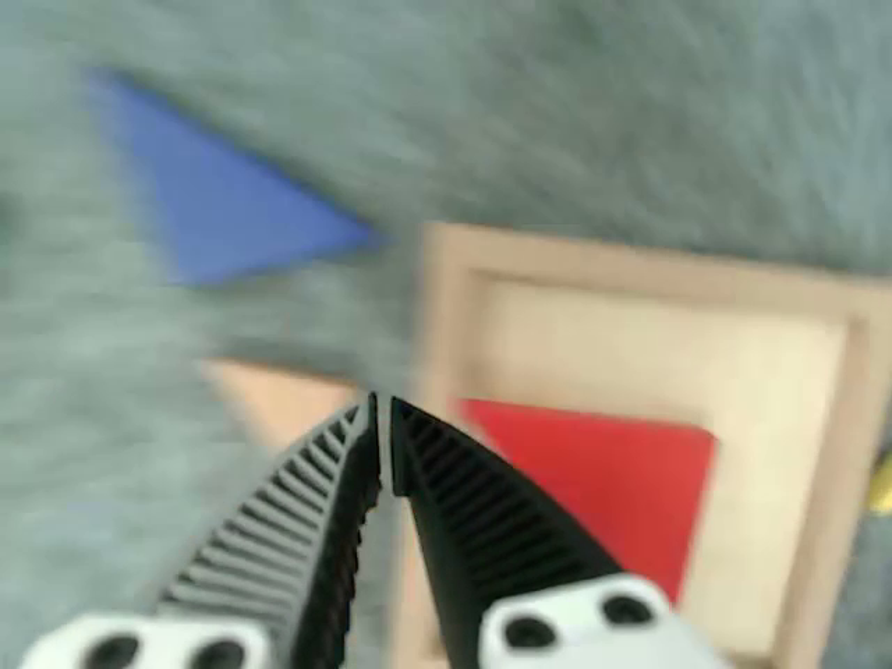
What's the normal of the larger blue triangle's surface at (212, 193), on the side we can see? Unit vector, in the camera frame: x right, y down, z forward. x=0.01, y=0.23, z=-0.97
